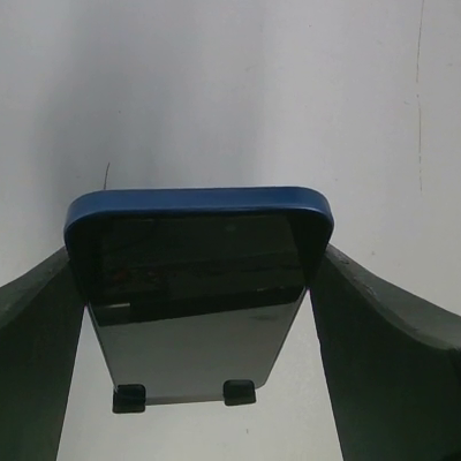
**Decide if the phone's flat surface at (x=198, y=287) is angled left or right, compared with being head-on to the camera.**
right

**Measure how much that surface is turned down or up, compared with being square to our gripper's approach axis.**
up by 2 degrees

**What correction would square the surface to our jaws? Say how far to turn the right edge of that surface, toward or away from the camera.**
turn it toward the camera by 5 degrees

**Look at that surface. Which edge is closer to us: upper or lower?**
the upper edge

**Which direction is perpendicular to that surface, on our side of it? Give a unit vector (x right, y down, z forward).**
[0.13, 0.81, -0.58]

